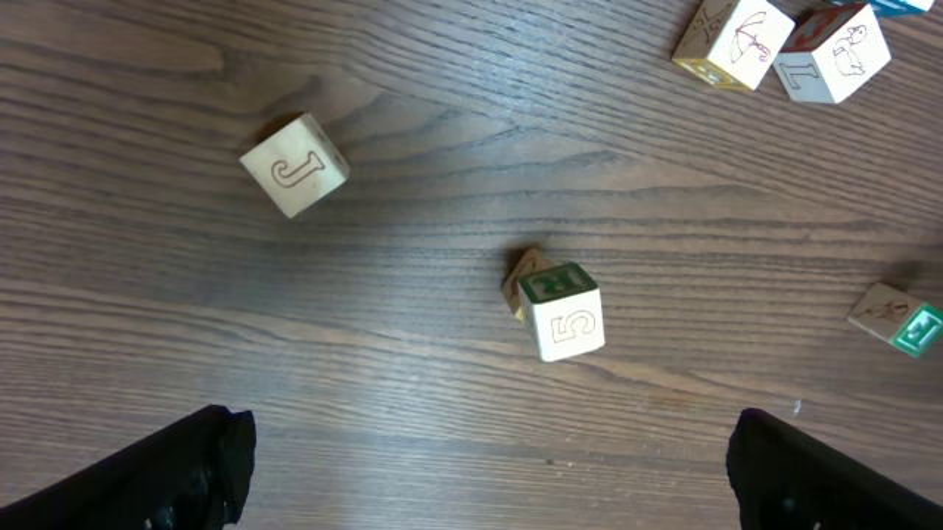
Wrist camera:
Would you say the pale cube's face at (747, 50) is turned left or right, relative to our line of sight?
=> Right.
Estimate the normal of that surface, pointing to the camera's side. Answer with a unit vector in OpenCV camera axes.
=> x=0.14, y=0.40, z=-0.90
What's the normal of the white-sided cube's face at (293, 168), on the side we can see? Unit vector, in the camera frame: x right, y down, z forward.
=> x=0.16, y=0.37, z=-0.91
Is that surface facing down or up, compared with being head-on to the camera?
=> Down.
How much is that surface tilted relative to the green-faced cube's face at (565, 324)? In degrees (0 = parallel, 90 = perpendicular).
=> 1°.
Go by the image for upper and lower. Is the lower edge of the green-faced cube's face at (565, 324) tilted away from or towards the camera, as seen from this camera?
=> Away from the camera.
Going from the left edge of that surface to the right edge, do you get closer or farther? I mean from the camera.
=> Farther.
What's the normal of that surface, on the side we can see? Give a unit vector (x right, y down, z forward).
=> x=0.15, y=0.36, z=-0.92
